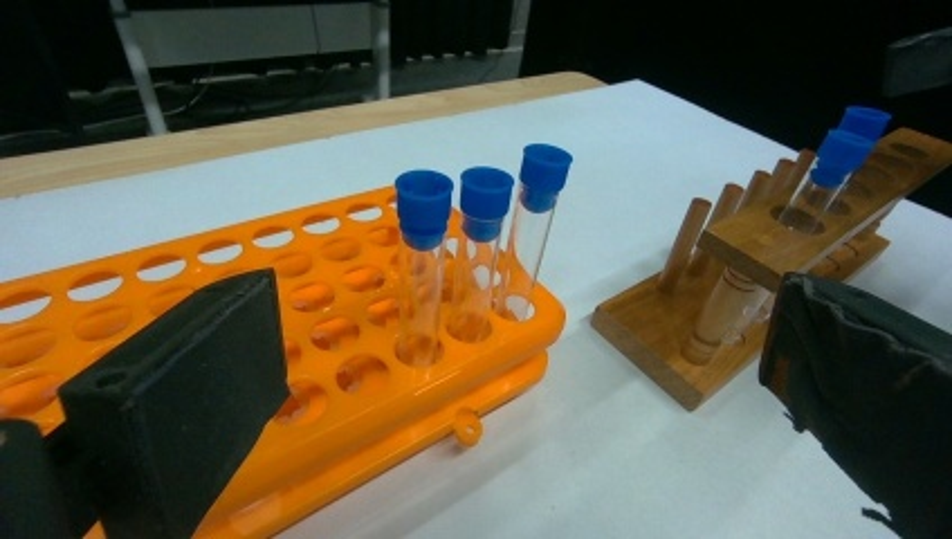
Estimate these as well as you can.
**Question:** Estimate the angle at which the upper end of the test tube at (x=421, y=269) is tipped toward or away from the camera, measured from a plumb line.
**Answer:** Toward by 1°

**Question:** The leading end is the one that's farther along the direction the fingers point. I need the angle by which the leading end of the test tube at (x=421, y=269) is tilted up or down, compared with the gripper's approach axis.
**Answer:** Down by 66°

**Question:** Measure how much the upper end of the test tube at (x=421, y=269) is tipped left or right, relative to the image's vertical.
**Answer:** Right by 2°

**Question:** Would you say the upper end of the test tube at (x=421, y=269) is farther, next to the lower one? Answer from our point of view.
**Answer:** No

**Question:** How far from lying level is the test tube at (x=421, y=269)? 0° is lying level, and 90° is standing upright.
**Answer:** 89°

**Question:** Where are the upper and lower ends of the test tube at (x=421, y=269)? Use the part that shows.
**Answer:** (x=425, y=171) and (x=417, y=367)

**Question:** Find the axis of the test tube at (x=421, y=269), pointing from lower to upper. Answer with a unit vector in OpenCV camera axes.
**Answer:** x=0.10, y=-0.75, z=-0.66

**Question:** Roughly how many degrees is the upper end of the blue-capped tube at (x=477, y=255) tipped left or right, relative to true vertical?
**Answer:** Left by 1°

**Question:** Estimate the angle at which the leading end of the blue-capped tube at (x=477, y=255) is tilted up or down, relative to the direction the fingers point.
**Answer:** Down by 65°

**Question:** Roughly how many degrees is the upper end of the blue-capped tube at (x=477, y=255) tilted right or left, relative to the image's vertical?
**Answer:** Right by 7°

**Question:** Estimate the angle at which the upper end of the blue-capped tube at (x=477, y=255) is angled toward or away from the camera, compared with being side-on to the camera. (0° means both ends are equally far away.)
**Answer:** Toward by 42°

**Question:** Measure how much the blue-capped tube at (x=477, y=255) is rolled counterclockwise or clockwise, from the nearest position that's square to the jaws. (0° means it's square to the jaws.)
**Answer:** Clockwise by 6°

